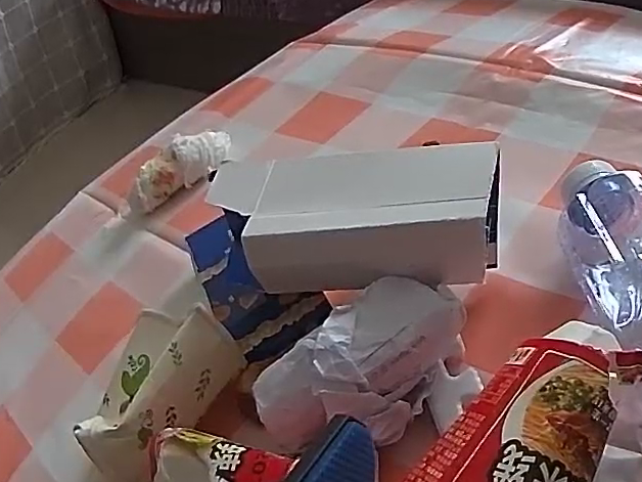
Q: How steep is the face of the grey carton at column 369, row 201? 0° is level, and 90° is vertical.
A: 2°
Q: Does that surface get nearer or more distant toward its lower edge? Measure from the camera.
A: Nearer
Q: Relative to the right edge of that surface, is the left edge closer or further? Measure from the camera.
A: Further
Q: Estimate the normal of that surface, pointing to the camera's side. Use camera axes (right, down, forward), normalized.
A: (-0.28, -0.71, -0.65)
